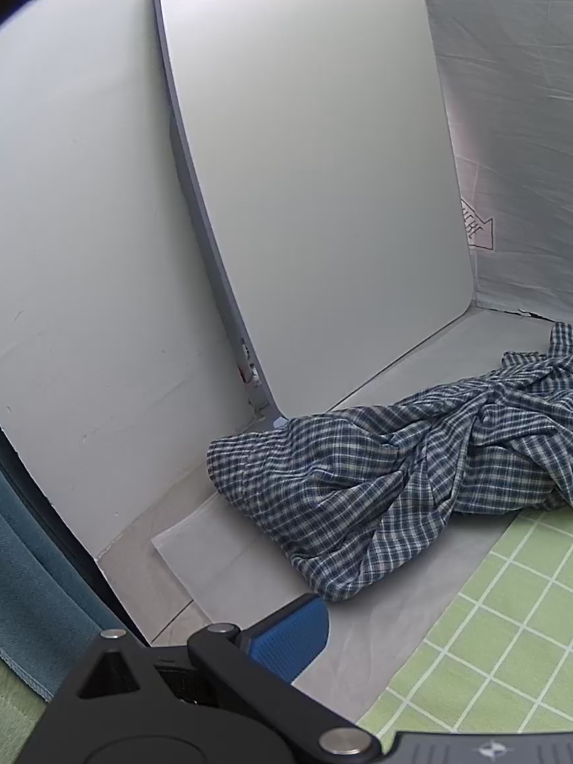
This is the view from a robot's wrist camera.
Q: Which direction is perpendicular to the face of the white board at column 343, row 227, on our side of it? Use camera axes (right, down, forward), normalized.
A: x=0.56, y=0.14, z=-0.82
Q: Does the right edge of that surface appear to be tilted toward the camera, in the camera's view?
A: No
